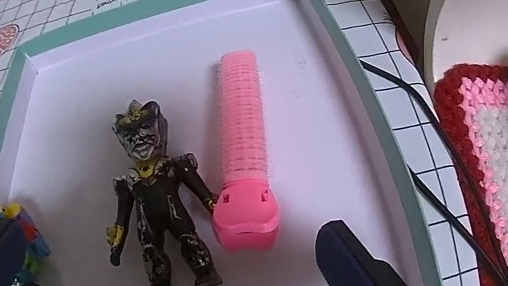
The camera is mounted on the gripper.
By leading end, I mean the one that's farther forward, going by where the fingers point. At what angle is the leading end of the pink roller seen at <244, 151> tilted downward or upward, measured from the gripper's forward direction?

37 degrees upward

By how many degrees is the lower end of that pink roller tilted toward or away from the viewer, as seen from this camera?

36 degrees toward the viewer

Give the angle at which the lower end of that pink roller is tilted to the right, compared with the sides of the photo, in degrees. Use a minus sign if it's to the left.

3

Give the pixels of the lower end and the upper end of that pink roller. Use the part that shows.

<248, 251> and <237, 51>

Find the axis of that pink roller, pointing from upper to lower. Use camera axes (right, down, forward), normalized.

[0.07, 0.83, -0.56]

